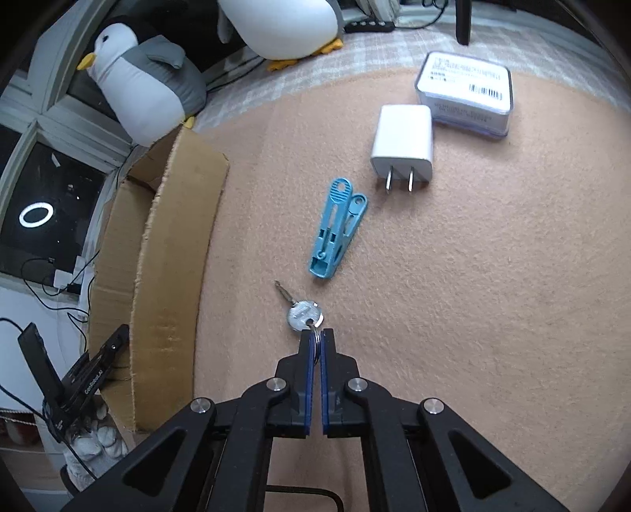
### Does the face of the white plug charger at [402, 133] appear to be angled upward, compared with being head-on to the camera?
yes

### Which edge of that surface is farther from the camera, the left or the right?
left

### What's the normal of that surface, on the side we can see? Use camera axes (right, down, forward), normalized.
x=-0.43, y=-0.27, z=-0.86

